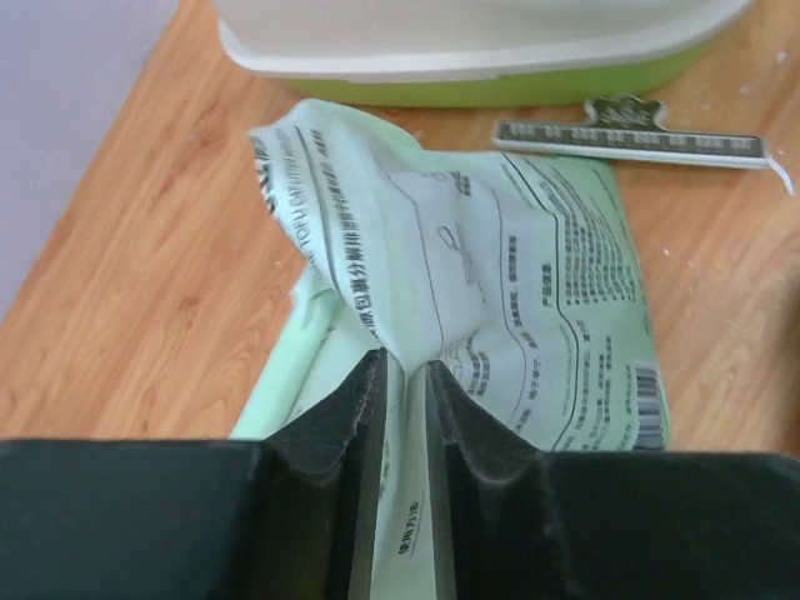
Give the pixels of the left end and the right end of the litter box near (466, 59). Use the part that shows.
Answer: (222, 63) and (735, 58)
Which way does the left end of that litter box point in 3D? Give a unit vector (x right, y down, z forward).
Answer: (-0.93, -0.15, 0.35)
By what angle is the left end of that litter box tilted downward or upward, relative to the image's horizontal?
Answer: down by 1°
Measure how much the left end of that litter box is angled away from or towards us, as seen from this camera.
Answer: away by 19°
